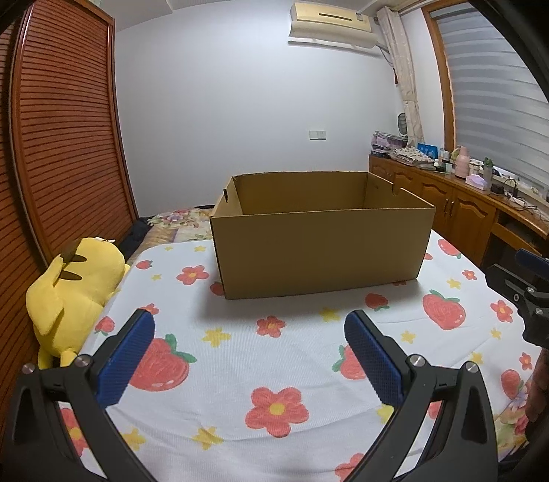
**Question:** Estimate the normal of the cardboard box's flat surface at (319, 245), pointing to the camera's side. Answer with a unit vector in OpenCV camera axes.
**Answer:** x=0.08, y=0.50, z=-0.86

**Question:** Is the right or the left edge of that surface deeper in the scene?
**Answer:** The right edge

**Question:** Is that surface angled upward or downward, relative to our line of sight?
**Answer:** Down

